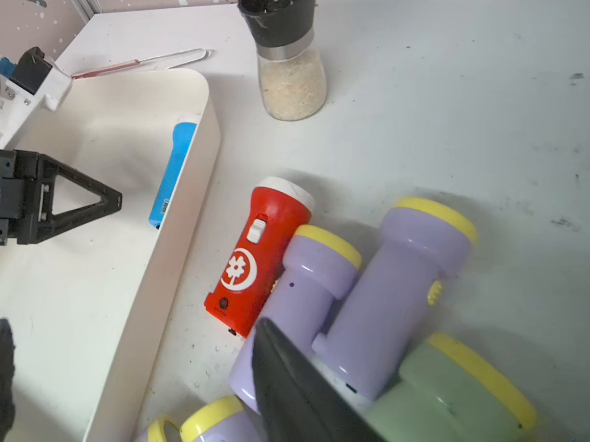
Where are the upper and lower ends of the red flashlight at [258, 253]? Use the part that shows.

[290, 181] and [226, 328]

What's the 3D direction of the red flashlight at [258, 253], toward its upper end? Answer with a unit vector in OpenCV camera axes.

(0.39, -0.88, 0.25)

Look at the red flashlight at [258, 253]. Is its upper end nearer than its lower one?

Nope.

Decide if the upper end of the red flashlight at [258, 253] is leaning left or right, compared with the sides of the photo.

Right.

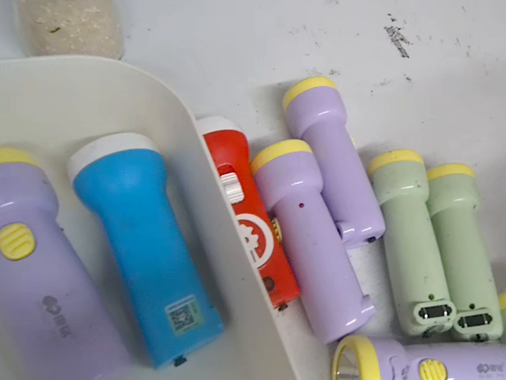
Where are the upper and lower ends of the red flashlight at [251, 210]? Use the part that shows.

[215, 114] and [287, 306]

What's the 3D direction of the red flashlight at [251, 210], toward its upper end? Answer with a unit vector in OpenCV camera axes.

(-0.35, -0.89, 0.30)

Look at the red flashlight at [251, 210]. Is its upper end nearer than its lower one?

Nope.

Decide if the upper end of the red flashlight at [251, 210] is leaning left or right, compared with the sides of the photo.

Left.

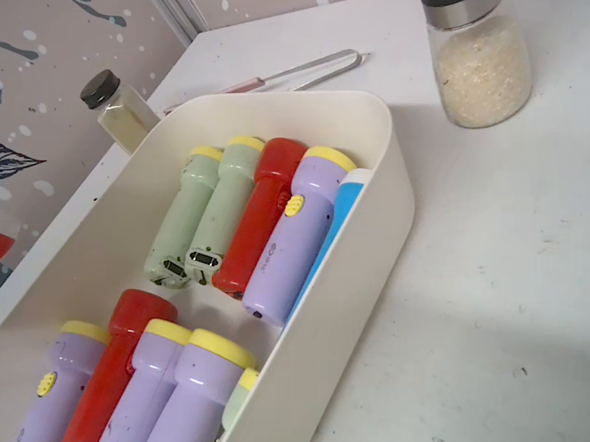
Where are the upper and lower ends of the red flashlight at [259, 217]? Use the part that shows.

[291, 138] and [228, 295]

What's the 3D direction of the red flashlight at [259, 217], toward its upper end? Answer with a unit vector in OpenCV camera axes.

(0.34, -0.85, 0.40)

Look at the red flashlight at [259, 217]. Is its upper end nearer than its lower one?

Nope.

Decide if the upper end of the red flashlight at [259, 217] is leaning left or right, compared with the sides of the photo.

Right.

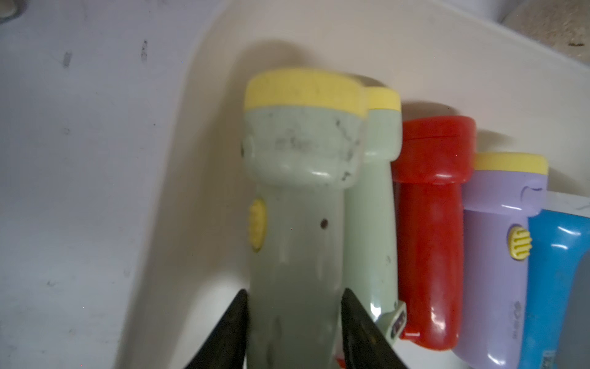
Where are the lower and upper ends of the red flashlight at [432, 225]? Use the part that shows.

[428, 349] and [435, 116]

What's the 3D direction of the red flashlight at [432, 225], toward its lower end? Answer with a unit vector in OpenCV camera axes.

(-0.01, 1.00, 0.05)

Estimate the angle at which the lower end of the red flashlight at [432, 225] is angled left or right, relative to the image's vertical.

2° left.

